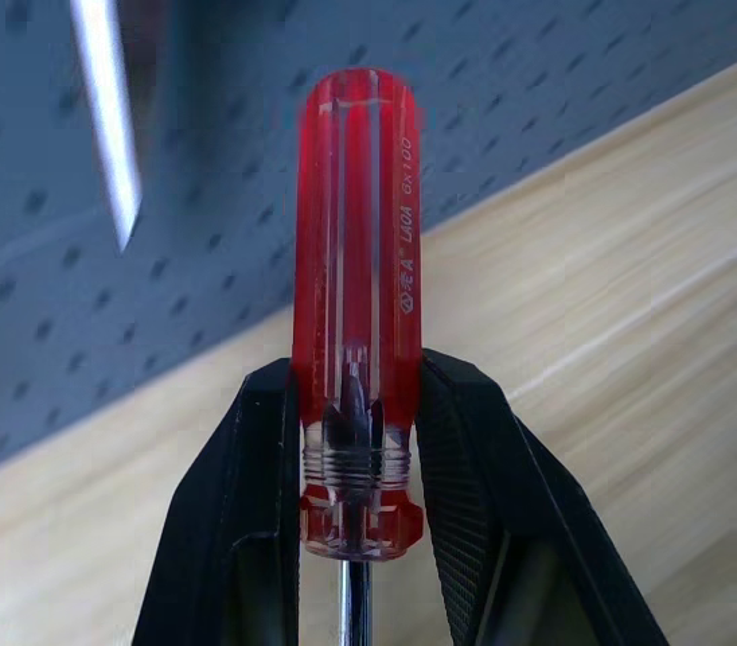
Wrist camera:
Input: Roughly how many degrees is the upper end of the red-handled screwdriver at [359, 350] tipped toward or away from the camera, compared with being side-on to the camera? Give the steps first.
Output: Ends: upper [360, 69]; lower [356, 644]
Axis, lower to upper (right, down, forward): x=0.00, y=-0.99, z=0.10
Result: Away from the camera by 4°.
